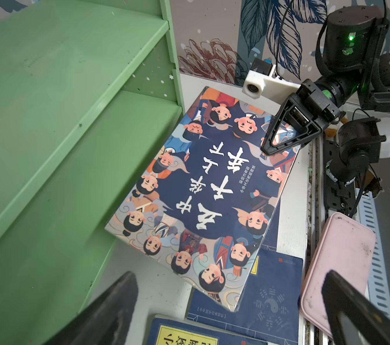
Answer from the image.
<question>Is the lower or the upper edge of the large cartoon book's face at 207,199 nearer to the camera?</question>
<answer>Lower.</answer>
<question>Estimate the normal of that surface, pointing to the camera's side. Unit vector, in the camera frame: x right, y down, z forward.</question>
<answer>x=-0.12, y=-0.35, z=-0.93</answer>
